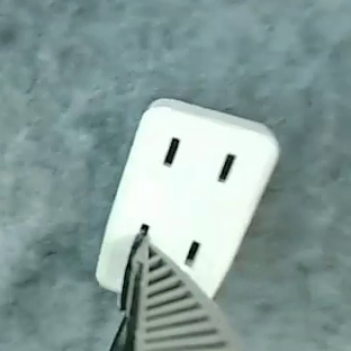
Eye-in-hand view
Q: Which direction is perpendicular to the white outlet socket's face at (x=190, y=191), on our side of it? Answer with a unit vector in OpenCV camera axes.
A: [-0.01, 0.29, -0.96]
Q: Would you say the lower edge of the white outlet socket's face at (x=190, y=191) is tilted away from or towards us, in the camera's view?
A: Away
